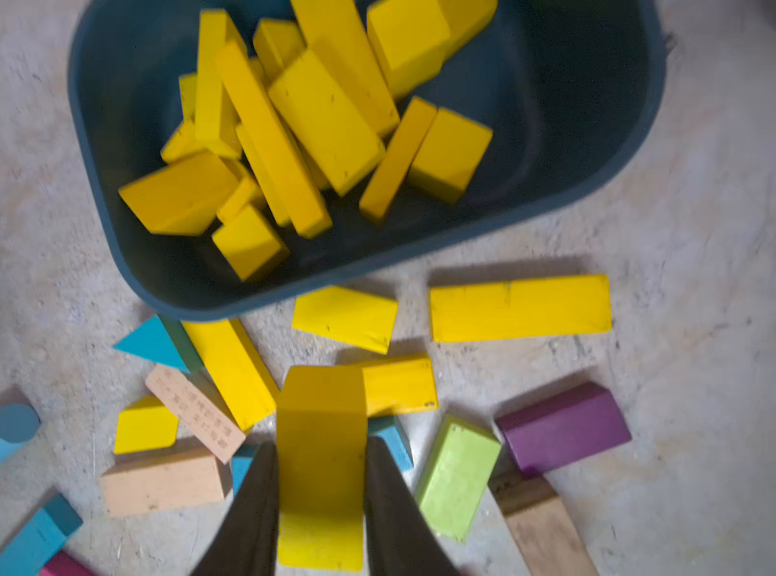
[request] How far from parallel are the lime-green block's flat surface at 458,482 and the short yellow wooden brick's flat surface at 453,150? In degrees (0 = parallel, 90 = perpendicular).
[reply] 1 degree
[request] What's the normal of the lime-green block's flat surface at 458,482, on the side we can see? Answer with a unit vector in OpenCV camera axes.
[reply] (0.04, 0.04, -1.00)
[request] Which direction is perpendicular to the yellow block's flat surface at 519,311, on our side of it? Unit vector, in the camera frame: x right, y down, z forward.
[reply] (0.05, 0.06, -1.00)
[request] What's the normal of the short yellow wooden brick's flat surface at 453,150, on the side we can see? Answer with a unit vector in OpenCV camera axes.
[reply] (0.06, 0.05, -1.00)
